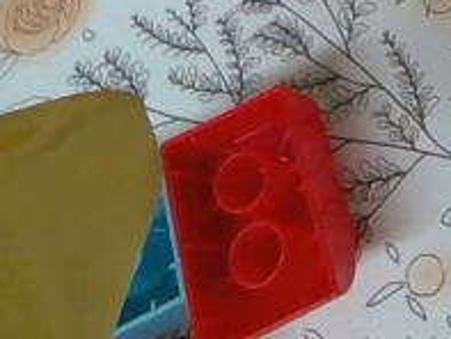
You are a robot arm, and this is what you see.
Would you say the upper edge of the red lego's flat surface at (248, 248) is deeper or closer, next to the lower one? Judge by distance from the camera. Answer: deeper
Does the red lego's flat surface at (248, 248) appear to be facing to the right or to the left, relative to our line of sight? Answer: left
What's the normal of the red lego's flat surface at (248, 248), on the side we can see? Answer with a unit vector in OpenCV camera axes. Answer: [-0.45, -0.25, -0.86]
